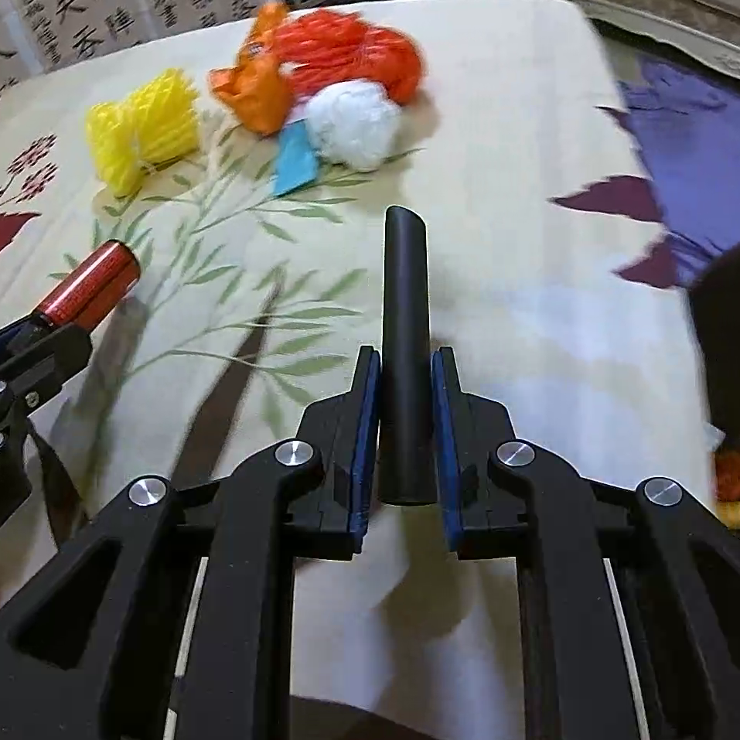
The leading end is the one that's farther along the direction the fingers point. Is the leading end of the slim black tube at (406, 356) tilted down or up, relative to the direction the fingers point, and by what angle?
39° up

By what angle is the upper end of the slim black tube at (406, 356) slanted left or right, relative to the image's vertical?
0°

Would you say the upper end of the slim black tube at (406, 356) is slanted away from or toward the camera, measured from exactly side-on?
Away

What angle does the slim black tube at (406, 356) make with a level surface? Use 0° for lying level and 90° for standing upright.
5°

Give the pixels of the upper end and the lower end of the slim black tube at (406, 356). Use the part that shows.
(405, 205) and (406, 506)

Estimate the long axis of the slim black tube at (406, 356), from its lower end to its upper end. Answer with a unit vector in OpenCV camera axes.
(0.03, -0.93, 0.37)

